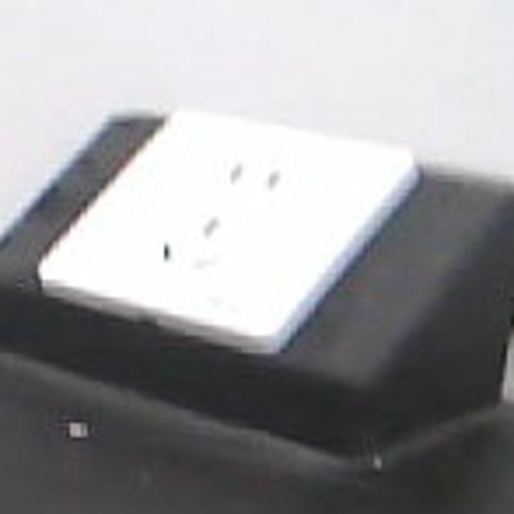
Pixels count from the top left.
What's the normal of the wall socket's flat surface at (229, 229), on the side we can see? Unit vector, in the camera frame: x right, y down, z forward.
x=-0.15, y=-0.73, z=-0.66
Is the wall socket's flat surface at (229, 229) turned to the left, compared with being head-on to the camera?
Yes.
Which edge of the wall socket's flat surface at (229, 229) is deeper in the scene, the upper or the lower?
Upper.
